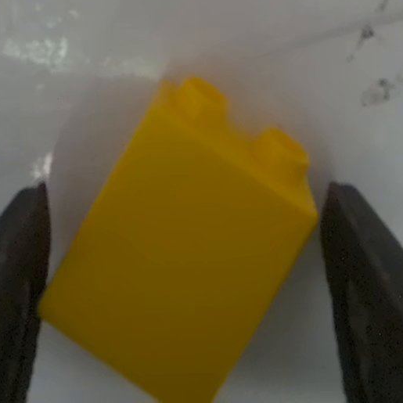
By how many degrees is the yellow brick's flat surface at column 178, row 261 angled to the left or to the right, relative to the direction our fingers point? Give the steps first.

Normal (right, down, forward): [-0.02, 0.41, -0.91]
Fingers: [-0.02, -0.80, 0.60]
Result: To the left by 3°.

